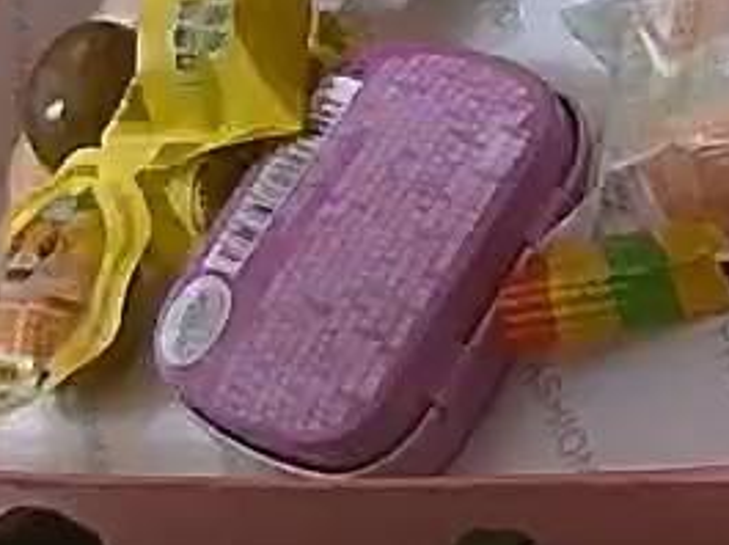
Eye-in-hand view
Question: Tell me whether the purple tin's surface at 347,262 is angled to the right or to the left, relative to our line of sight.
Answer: left

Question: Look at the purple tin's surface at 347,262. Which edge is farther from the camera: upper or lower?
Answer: upper

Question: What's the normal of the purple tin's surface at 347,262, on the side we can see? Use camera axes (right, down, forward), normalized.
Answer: x=-0.51, y=-0.48, z=-0.71

